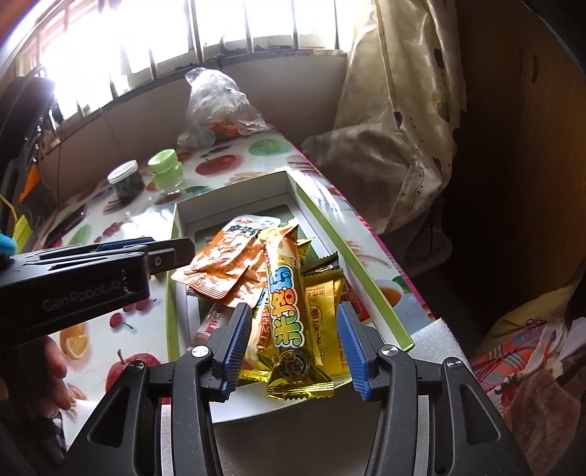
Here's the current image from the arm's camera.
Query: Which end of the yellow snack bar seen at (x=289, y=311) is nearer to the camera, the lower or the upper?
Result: Lower
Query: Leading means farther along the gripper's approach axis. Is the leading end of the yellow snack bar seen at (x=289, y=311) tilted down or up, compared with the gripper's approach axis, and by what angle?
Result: 34 deg up
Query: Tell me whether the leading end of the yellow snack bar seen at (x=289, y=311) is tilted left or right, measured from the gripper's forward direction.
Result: Left
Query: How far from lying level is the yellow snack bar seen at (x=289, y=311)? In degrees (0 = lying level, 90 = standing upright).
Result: 2 deg
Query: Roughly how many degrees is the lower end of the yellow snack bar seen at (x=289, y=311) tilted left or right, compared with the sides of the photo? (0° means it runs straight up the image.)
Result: 8 deg right
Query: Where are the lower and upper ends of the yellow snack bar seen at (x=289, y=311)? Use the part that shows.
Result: (x=302, y=400) and (x=277, y=220)
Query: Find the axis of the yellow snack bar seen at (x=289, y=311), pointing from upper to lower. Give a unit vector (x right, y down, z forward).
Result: (0.14, 0.72, -0.69)
